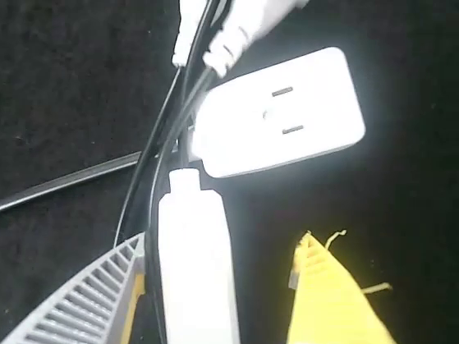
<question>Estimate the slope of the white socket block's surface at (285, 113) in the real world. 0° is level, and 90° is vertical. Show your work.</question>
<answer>Normal (right, down, forward): x=-0.03, y=-0.01, z=-1.00
Up: x=0.03, y=-0.11, z=-0.99
Result: 6 degrees</answer>
